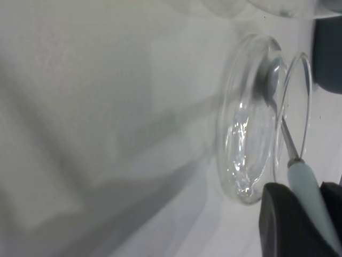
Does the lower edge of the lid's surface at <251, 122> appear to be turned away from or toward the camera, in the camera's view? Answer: Away
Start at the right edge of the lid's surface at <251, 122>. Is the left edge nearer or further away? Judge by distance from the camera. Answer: Nearer
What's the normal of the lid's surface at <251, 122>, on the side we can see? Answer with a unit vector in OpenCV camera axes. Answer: x=0.83, y=0.12, z=-0.55
